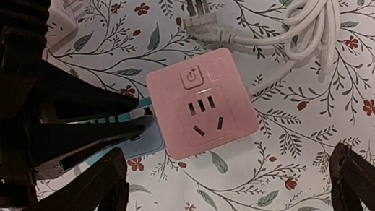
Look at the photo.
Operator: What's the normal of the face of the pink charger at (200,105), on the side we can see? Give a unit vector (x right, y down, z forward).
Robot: [-0.15, -0.10, -0.98]
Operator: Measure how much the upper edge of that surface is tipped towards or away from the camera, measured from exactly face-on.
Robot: 6° away from the camera
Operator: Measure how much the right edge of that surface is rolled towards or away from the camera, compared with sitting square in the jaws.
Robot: 0°
